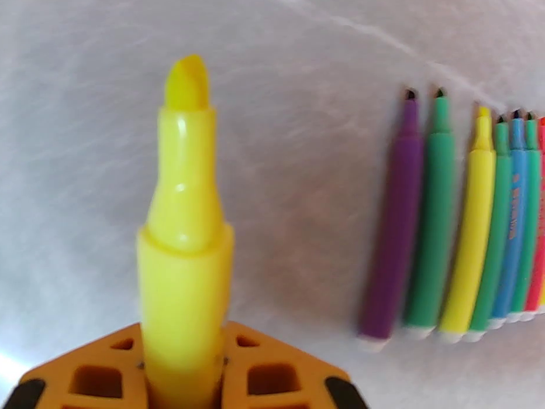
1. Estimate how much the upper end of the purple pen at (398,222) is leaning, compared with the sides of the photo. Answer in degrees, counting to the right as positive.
9
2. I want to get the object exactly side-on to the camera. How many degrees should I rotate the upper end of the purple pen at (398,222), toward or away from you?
turn it toward me by 8 deg
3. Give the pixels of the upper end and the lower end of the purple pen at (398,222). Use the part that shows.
(410,90) and (369,350)
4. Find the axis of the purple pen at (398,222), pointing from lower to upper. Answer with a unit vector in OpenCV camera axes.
(0.19, -0.97, 0.12)
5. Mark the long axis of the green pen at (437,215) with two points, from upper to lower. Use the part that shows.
(438,89) and (417,338)
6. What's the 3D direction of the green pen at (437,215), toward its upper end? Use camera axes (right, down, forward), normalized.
(0.13, -0.99, 0.10)
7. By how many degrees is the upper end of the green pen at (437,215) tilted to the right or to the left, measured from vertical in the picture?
right by 5 deg
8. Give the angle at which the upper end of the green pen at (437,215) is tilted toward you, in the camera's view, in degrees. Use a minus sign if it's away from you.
-6
